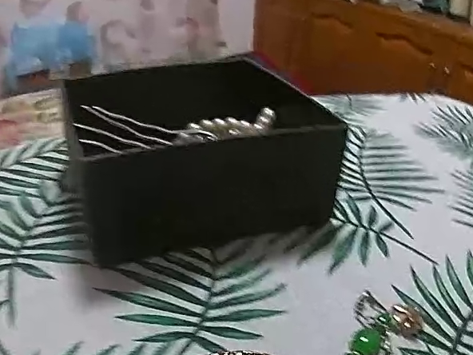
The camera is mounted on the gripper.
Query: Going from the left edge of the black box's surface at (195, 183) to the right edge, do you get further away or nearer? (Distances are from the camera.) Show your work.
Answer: Normal (right, down, forward): x=0.38, y=0.47, z=-0.80
Result: further away
